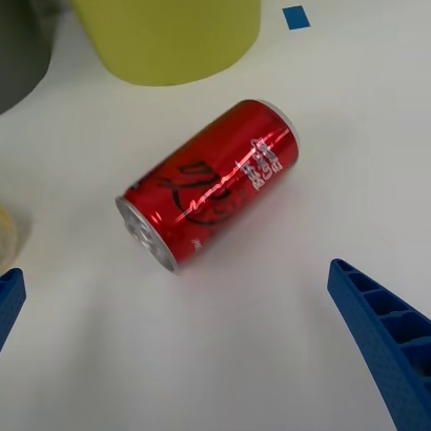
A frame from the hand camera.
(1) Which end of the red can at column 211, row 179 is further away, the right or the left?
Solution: Right.
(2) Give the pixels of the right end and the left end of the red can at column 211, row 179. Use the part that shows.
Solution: column 284, row 115 and column 139, row 243
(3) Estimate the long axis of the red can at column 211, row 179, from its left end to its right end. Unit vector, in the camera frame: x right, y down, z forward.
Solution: x=0.70, y=-0.65, z=0.30
